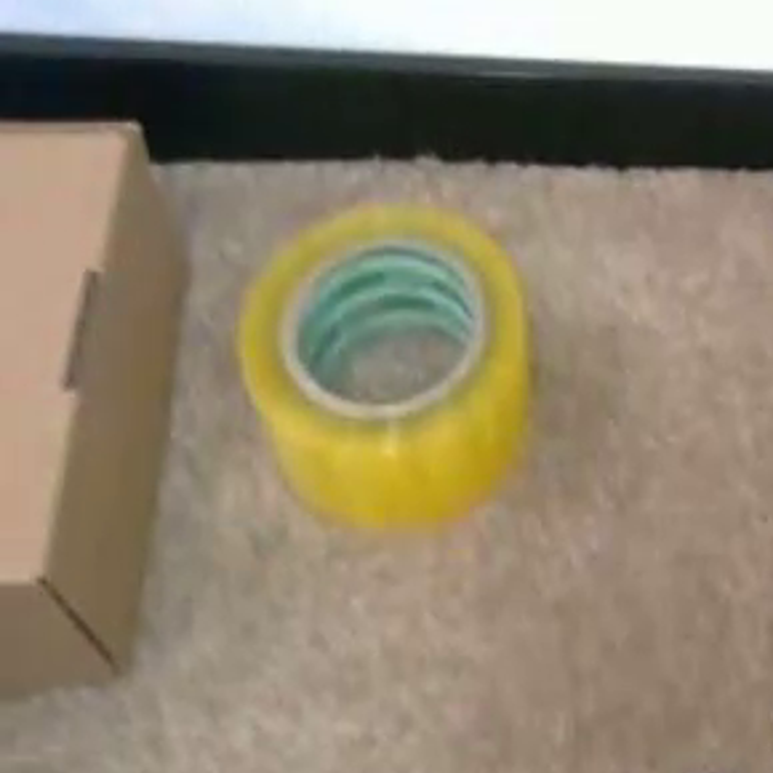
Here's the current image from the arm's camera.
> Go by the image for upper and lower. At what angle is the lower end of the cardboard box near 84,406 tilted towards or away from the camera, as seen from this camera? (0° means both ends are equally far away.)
33 degrees towards the camera
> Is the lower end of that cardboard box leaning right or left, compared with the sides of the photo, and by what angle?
5 degrees left
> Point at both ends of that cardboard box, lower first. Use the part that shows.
61,693 and 107,118
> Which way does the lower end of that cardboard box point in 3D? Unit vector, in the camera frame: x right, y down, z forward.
(0.02, 0.84, -0.55)
